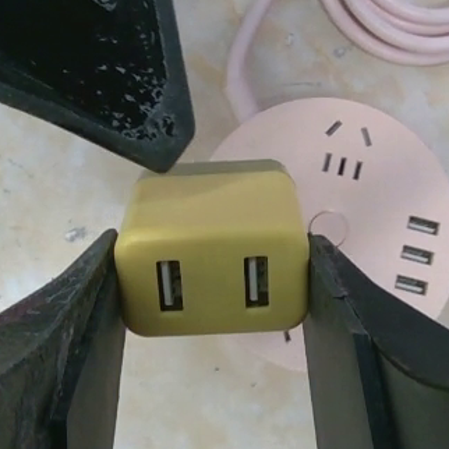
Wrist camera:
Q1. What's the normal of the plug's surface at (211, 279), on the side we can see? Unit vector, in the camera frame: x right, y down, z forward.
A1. [-0.01, 0.28, -0.96]

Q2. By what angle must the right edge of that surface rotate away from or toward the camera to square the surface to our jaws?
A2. 0 degrees.

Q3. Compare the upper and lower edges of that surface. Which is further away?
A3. Lower.

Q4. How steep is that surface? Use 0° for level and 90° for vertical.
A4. 20 degrees.

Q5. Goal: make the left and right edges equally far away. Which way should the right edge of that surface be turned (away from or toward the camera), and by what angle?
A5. Turn it 2 degrees away from the camera.

